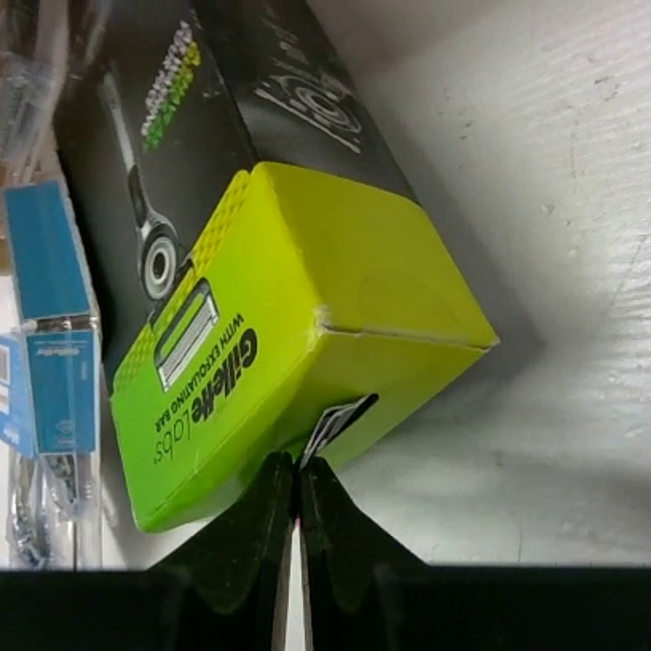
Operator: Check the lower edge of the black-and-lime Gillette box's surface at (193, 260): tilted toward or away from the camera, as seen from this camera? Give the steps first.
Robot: Normal (right, down, forward): (-0.75, -0.09, -0.66)
Result: toward
